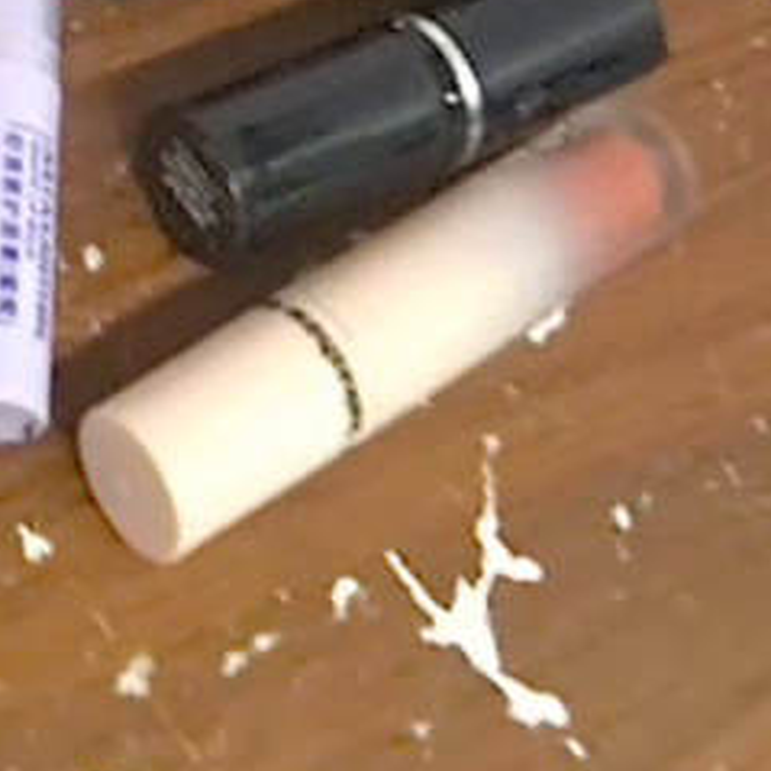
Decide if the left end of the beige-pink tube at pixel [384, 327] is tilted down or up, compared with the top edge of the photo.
down

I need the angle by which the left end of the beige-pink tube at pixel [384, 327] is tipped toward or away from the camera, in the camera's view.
toward by 37 deg

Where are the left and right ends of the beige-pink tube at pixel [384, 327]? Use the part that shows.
[101, 507] and [679, 139]

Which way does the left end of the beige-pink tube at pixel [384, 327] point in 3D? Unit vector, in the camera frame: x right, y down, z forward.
[-0.69, 0.44, -0.57]

